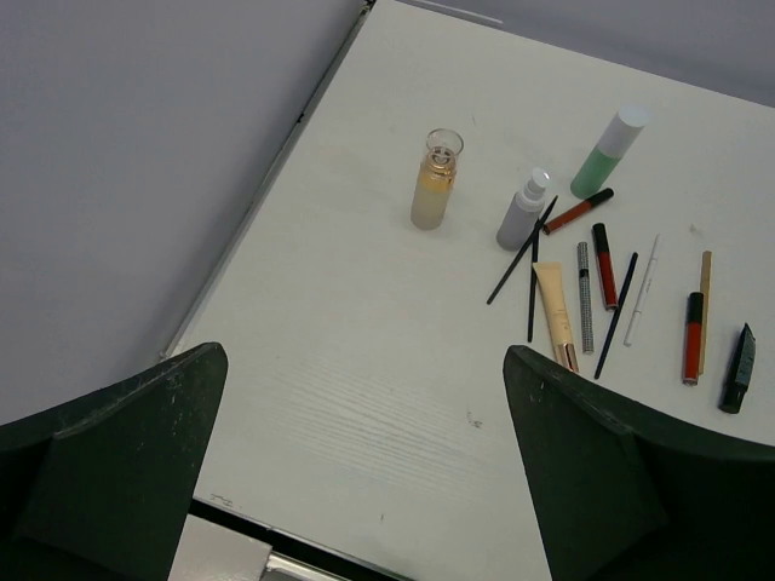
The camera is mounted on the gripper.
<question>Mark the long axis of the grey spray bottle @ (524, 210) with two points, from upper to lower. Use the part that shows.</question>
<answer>(544, 170) and (505, 249)</answer>
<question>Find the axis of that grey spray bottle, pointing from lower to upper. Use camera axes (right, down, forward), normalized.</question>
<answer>[0.08, -0.51, -0.86]</answer>
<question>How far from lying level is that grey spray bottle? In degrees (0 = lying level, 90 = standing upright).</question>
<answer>85 deg.</answer>
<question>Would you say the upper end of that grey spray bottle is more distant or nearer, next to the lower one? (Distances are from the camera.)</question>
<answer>Nearer.</answer>
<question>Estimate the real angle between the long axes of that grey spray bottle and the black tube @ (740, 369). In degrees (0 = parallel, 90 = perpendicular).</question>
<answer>85 deg.</answer>
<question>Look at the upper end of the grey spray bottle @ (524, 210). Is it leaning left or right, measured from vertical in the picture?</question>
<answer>Right.</answer>
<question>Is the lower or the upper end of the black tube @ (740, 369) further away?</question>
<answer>The upper end.</answer>
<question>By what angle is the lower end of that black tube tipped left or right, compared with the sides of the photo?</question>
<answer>15 deg left.</answer>
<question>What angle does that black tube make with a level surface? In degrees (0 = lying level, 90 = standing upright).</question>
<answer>1 deg.</answer>
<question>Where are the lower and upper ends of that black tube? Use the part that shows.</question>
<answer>(728, 413) and (752, 324)</answer>
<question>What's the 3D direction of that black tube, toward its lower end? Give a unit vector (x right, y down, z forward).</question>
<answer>[-0.51, 0.77, -0.39]</answer>
